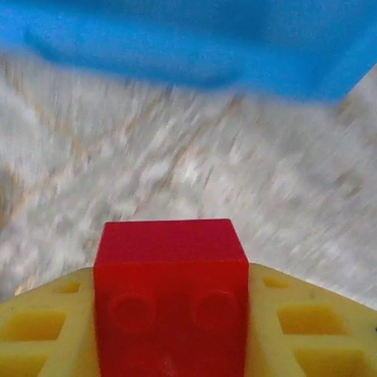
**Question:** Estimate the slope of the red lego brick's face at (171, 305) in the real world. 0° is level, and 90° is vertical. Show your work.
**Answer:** Normal (right, down, forward): x=0.10, y=0.26, z=-0.96
Up: x=0.20, y=0.16, z=-0.97
Result: 8 degrees

